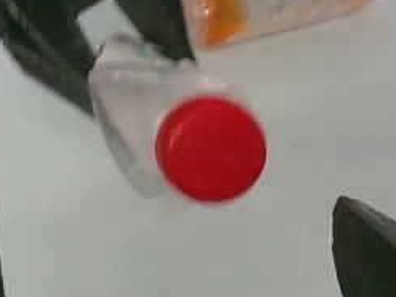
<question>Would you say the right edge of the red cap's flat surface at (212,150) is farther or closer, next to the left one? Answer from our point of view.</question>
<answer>farther</answer>
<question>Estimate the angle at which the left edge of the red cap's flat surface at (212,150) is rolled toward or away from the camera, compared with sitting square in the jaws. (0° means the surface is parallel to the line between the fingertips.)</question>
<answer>9 degrees toward</answer>
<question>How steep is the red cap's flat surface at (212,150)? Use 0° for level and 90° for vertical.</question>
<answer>31 degrees</answer>
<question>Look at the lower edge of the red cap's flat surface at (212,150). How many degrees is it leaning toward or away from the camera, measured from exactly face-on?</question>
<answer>4 degrees away</answer>
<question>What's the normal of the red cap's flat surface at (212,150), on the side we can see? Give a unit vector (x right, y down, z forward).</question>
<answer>(0.20, 0.07, -0.98)</answer>
